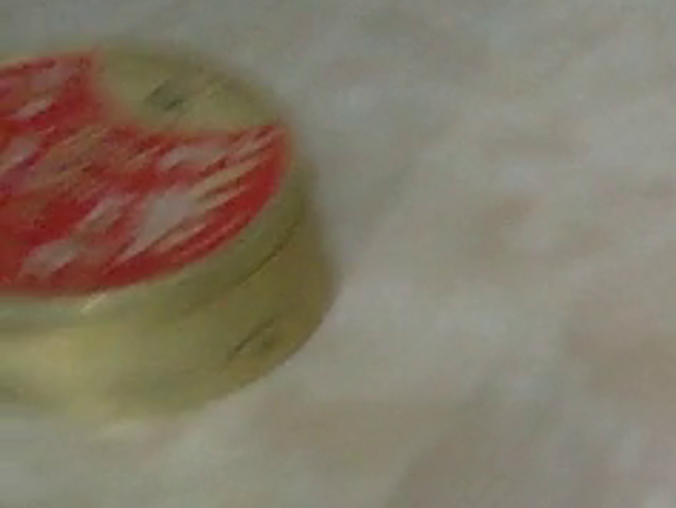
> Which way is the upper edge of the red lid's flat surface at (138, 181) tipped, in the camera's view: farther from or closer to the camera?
Farther
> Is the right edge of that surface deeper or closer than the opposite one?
Closer
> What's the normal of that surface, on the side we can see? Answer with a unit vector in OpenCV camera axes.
[-0.19, -0.73, -0.66]
